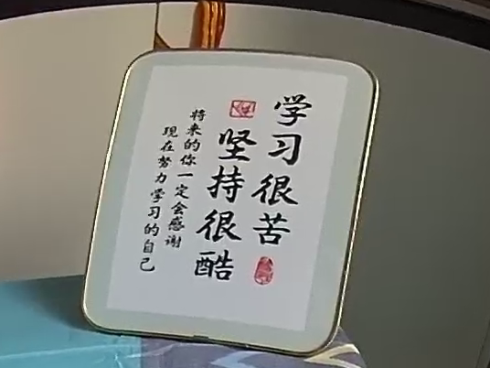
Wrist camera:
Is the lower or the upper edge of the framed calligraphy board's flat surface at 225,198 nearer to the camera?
the lower edge

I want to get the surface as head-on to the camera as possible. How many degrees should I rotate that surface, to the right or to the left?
turn it to the right by 11 degrees

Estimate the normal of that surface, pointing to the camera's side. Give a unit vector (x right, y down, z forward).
x=-0.16, y=-0.28, z=-0.95

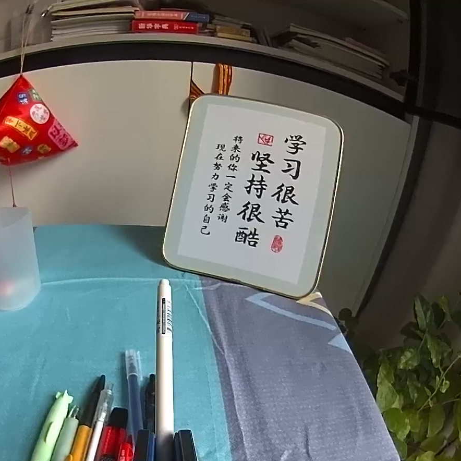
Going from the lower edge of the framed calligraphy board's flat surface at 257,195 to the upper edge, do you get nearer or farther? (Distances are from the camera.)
farther

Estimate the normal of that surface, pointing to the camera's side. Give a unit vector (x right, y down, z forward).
x=-0.08, y=-0.10, z=-0.99

